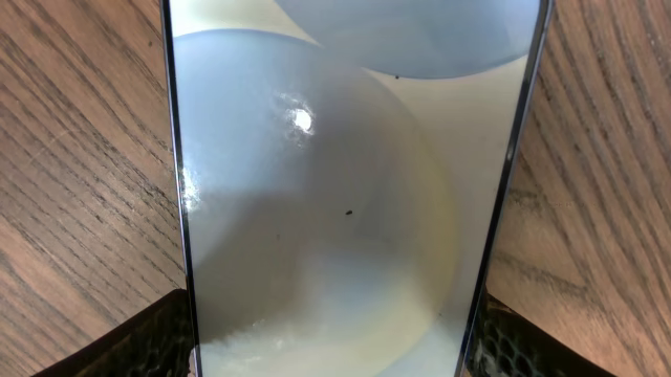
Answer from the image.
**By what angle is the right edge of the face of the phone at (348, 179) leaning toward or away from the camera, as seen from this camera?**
1 deg toward the camera

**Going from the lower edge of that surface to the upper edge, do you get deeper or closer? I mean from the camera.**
Closer

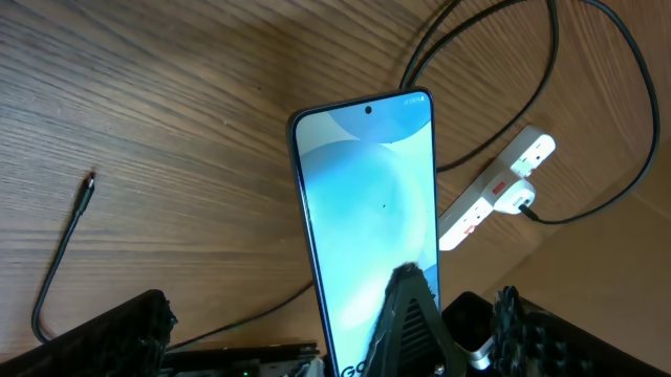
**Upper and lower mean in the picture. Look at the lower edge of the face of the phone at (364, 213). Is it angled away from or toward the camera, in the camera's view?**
Away from the camera

